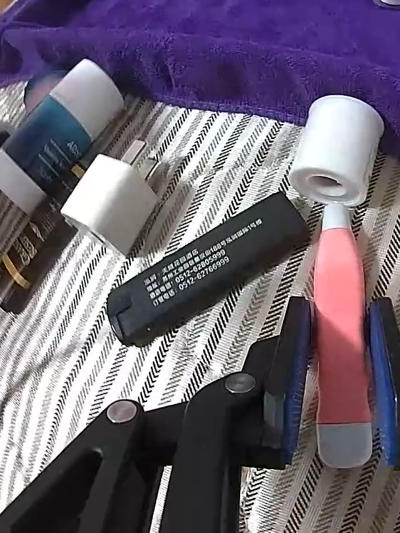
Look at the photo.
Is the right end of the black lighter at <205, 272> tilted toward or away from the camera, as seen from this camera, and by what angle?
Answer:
6° toward the camera
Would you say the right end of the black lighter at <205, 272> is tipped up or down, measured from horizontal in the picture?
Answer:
up
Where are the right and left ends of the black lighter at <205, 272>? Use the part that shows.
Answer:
<300, 213> and <112, 331>
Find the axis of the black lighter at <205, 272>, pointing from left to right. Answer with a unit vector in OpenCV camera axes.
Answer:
[0.85, -0.52, -0.10]
